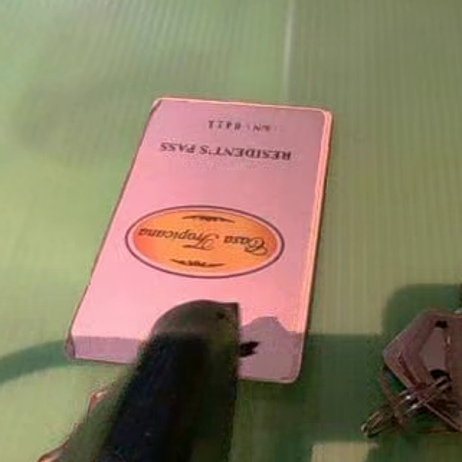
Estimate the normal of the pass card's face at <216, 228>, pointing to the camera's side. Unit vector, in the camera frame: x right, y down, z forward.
(-0.12, -0.56, -0.82)
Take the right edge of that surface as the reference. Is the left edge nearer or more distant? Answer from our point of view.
More distant.
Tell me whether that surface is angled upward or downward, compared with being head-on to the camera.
Up.
